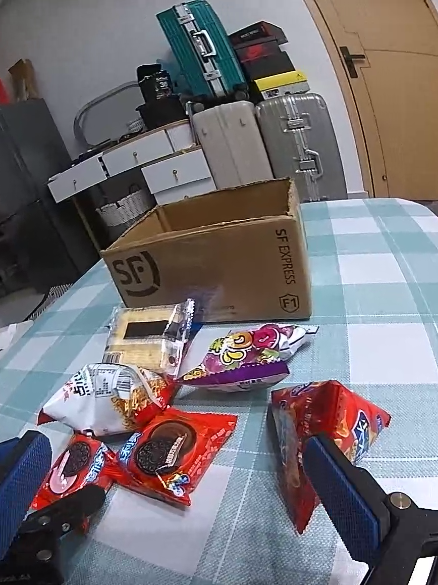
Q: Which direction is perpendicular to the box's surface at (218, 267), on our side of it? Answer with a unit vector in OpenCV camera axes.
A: x=-0.25, y=0.53, z=-0.81
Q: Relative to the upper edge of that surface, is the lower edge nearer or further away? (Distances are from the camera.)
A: Further away
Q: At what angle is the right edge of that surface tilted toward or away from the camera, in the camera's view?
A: 16° toward
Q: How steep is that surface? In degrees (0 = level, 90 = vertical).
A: 89°
